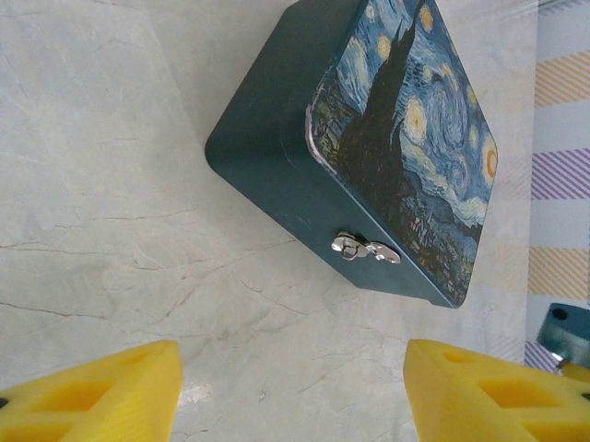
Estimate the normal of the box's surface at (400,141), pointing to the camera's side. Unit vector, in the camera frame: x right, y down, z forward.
(0.70, 0.02, -0.72)
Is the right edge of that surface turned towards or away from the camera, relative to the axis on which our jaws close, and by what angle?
Away from the camera by 43 degrees
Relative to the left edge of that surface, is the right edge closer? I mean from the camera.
Nope
